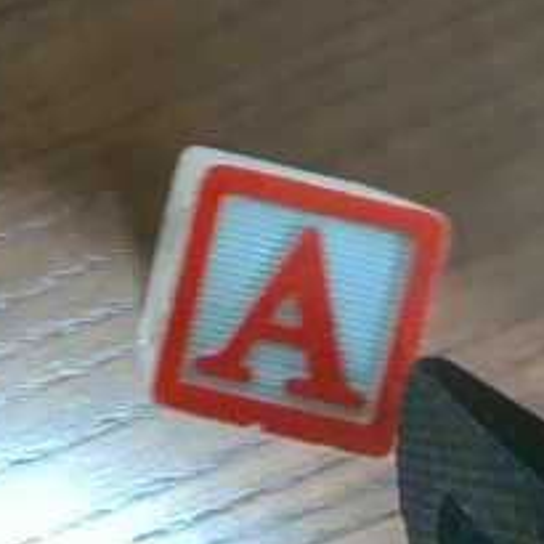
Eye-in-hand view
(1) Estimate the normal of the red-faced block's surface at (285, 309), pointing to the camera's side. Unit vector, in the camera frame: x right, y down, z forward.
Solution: x=0.16, y=0.20, z=-0.97
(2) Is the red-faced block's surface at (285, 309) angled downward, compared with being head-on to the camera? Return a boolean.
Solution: true
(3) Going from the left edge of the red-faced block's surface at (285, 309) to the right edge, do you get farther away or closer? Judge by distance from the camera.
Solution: farther away
